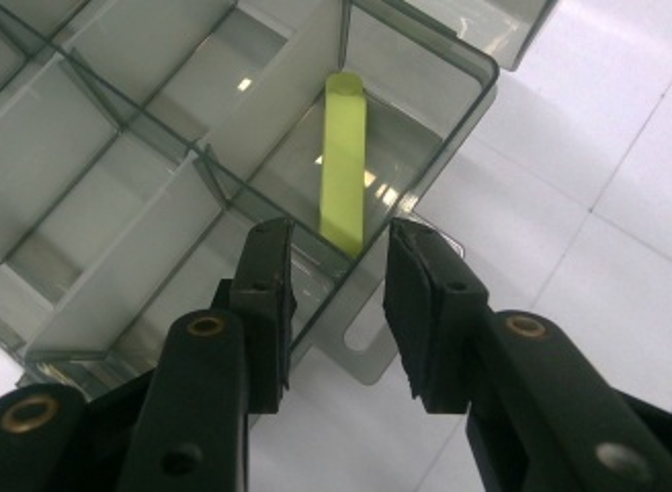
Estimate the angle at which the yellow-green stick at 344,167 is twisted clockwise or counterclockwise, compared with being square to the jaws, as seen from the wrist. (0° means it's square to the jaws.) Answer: Clockwise by 3 degrees.
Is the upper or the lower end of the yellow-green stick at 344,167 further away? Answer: Upper.
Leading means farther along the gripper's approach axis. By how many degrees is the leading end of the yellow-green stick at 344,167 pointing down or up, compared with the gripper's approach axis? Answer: Up by 58 degrees.
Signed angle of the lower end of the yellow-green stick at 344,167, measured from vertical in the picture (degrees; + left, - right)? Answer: 1
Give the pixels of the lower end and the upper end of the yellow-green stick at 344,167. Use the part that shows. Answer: 341,257 and 346,72
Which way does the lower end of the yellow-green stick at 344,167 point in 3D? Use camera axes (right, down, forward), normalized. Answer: x=-0.03, y=0.97, z=-0.24
